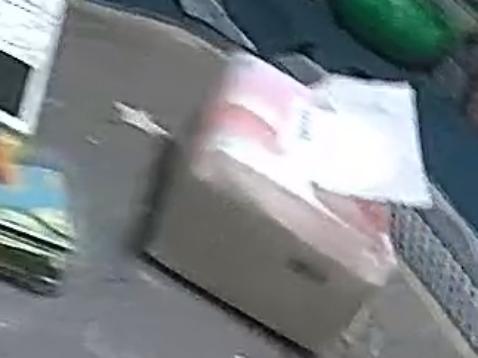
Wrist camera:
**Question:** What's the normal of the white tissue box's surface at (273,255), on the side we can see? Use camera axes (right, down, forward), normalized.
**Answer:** [-0.02, 0.35, -0.94]

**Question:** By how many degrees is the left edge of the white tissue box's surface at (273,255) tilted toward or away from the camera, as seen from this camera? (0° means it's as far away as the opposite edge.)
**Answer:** 0 degrees.

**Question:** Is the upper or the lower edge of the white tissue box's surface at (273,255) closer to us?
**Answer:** Upper.

